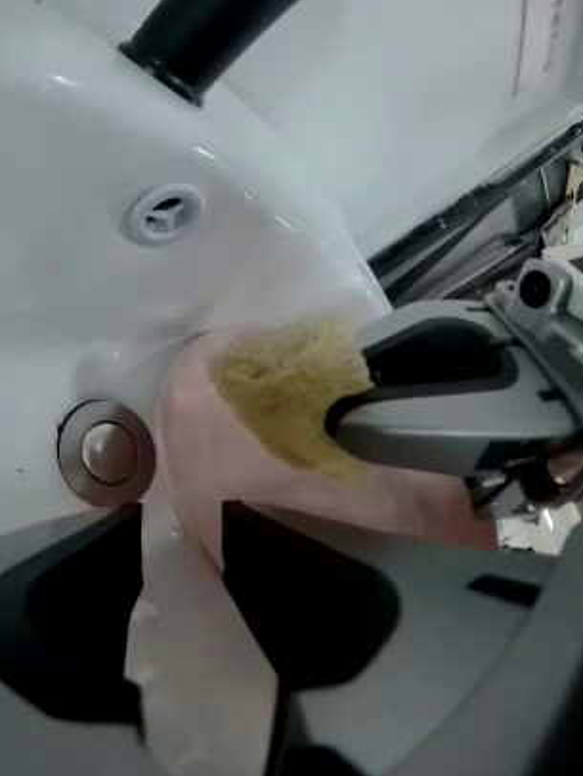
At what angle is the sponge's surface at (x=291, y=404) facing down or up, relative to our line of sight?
37 degrees down

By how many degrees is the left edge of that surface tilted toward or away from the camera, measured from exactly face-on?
7 degrees toward

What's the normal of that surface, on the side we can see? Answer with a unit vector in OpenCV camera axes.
[0.10, 0.55, -0.83]

